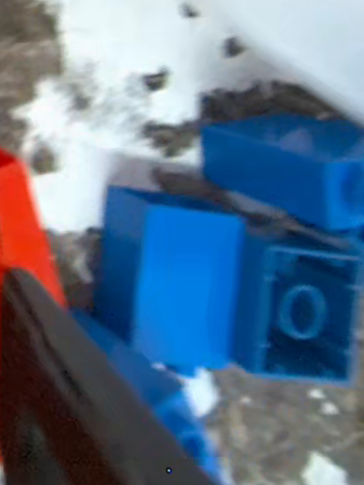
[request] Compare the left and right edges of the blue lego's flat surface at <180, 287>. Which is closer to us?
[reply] left
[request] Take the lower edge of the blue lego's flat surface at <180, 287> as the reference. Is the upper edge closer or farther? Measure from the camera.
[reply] closer
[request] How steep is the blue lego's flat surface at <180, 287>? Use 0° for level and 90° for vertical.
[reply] 2°
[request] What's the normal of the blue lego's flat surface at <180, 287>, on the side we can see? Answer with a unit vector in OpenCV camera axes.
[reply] x=0.64, y=0.29, z=-0.71
